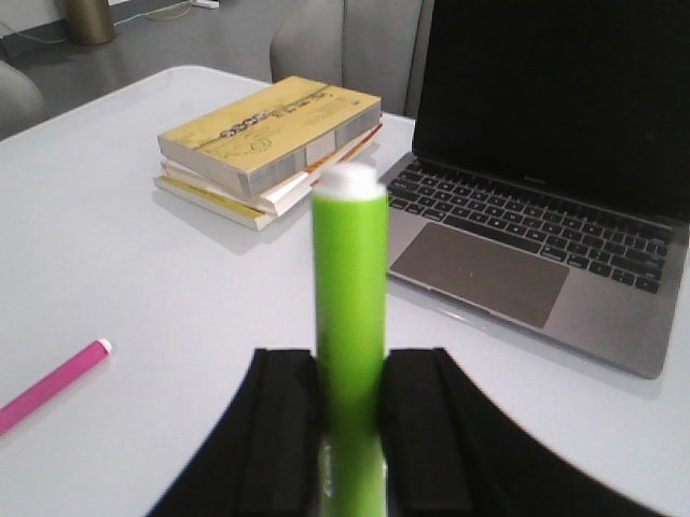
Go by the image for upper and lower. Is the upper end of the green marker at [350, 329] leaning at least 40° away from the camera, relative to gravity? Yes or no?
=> No
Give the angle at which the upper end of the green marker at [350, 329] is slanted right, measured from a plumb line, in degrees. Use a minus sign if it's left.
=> 2
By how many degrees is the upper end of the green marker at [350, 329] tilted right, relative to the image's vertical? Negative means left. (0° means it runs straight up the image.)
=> -1
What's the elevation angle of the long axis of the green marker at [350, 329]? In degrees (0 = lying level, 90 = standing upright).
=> 69°
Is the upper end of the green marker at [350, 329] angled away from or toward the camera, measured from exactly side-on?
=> Toward
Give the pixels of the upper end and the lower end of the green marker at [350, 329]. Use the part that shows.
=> [349, 163] and [352, 516]
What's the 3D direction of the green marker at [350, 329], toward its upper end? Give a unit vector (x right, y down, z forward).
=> (-0.01, -0.94, -0.35)
